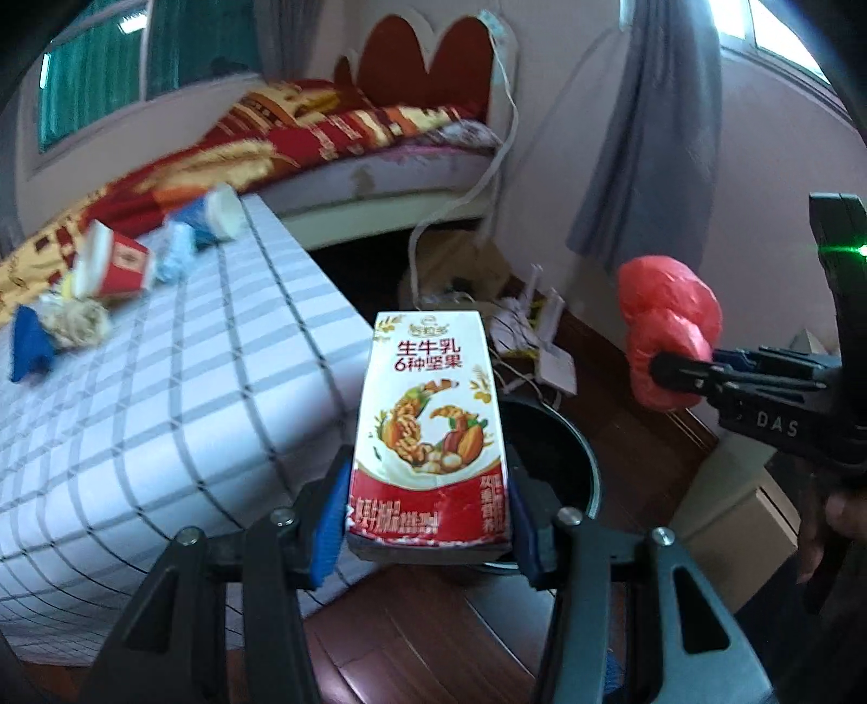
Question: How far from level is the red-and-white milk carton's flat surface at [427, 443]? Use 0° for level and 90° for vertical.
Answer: 7°

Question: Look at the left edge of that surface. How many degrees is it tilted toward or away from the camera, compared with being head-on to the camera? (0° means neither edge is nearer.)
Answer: away by 3°

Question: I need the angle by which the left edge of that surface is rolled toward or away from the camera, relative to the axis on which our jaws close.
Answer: away by 4°

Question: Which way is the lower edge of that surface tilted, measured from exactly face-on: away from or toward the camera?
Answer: toward

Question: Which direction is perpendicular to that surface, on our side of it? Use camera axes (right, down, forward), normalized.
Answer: x=-0.04, y=-0.72, z=-0.69

